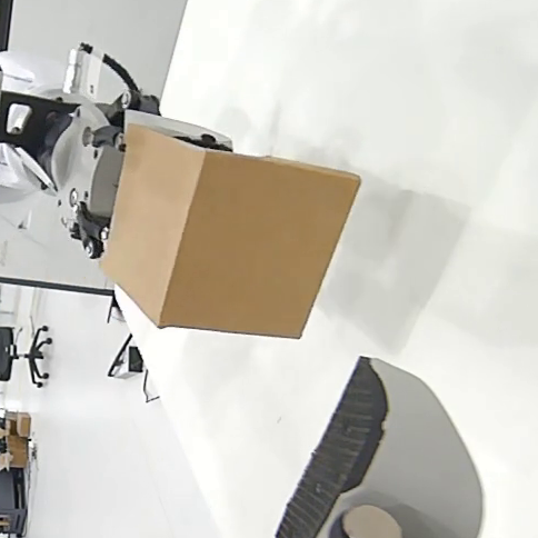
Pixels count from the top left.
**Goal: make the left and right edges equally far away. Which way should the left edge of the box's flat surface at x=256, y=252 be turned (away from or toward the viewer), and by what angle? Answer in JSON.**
{"turn": "away", "degrees": 25}

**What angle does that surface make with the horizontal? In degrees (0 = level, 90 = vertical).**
88 degrees.

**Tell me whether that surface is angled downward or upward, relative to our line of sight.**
Down.

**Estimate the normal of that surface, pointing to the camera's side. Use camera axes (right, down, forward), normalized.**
[0.42, 0.33, -0.85]

